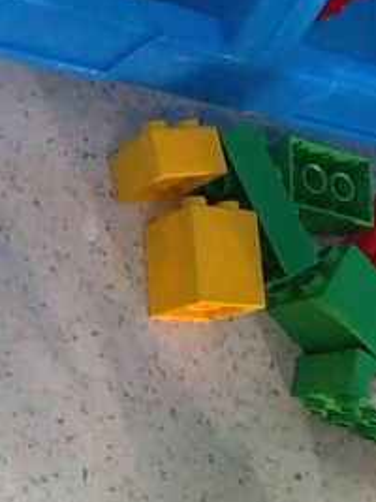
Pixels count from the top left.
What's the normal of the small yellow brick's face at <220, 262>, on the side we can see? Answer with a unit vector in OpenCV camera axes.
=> [0.60, -0.25, -0.76]
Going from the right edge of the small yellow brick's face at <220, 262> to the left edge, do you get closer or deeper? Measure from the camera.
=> Closer.
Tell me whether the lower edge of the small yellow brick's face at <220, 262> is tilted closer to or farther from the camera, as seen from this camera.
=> Closer.
